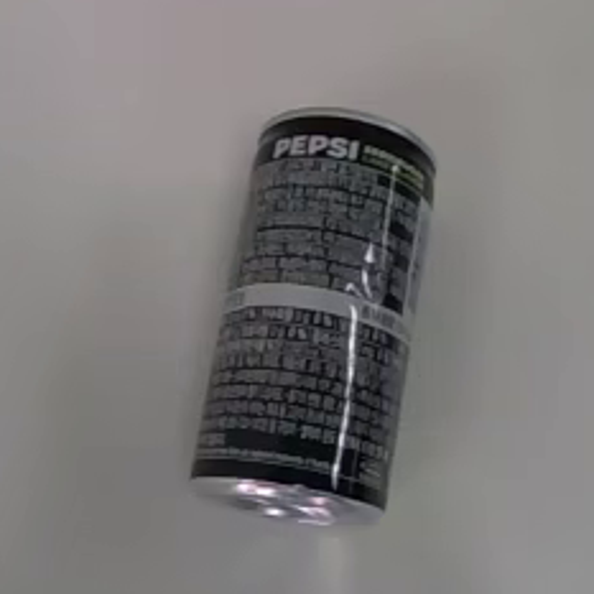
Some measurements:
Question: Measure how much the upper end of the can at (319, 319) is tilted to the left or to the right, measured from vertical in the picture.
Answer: 9° to the right.

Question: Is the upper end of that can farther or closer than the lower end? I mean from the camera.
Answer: Farther.

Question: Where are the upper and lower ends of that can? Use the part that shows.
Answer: (353, 112) and (288, 520)

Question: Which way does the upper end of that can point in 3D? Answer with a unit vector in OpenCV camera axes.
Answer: x=0.16, y=-0.94, z=0.31

